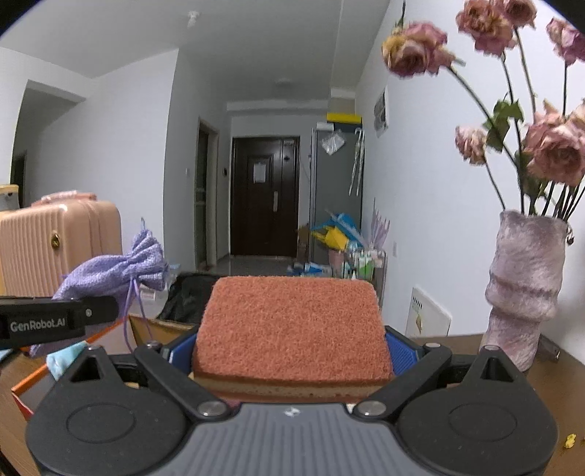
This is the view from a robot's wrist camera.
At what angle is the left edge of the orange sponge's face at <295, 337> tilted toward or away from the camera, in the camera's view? Toward by 5°
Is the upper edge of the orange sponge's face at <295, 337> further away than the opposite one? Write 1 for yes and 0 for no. 1
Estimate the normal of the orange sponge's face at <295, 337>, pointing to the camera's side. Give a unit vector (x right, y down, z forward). x=0.06, y=-0.84, z=-0.55
